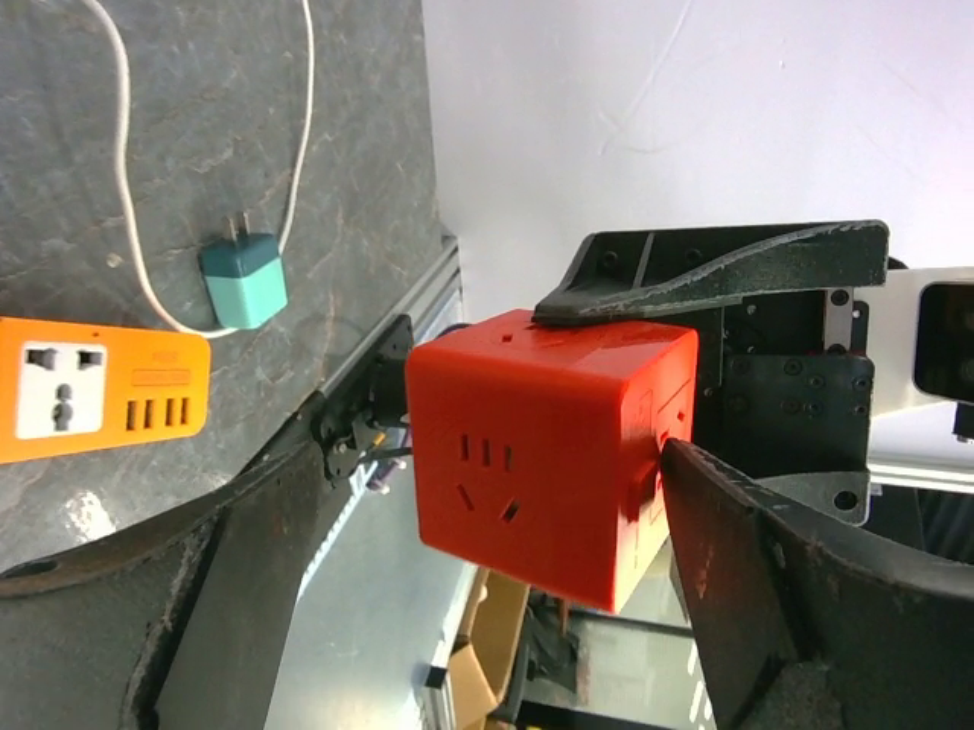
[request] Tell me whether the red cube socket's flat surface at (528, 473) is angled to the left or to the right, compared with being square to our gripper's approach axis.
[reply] To the left
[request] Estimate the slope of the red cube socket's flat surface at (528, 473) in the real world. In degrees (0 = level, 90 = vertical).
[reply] 72 degrees
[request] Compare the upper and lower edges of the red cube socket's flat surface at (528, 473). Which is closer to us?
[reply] The upper edge
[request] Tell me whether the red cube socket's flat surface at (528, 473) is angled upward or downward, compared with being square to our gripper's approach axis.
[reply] Upward
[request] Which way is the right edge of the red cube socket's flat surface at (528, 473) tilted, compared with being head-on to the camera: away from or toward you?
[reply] Toward me
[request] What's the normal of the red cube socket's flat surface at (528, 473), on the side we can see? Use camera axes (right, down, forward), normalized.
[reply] (-0.54, 0.25, -0.81)
